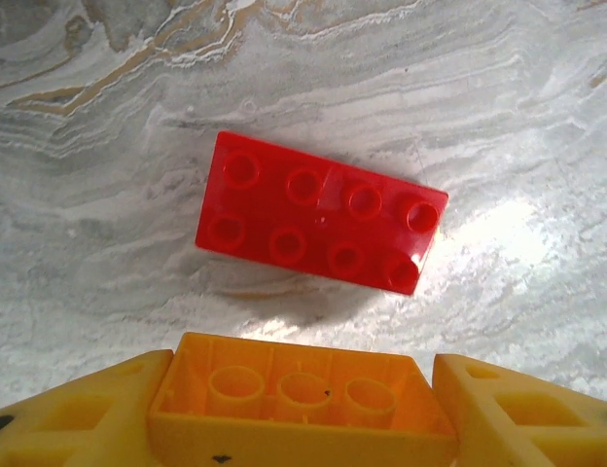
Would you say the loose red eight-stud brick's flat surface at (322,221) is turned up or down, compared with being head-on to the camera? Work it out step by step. Normal (right, down, forward): [0.10, 0.23, -0.97]
Result: Down
